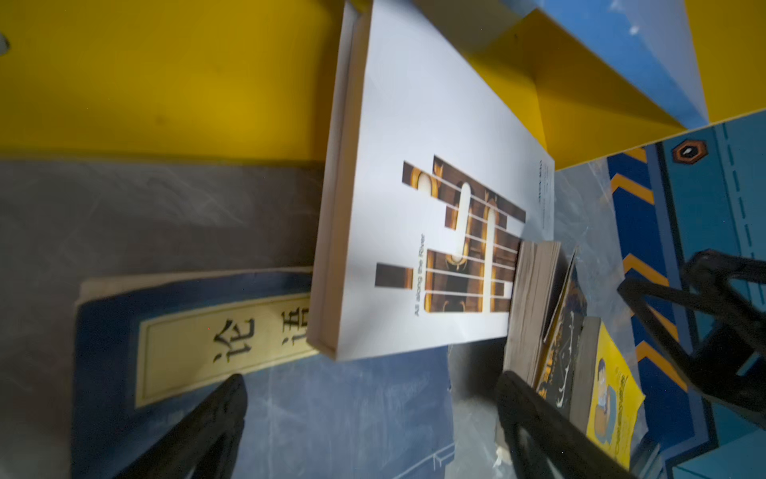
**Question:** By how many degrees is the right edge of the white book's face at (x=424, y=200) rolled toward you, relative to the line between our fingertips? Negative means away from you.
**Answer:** -41

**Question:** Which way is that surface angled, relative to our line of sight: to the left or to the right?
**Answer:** to the right

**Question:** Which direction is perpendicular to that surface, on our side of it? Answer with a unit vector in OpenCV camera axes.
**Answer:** x=0.69, y=-0.03, z=-0.73

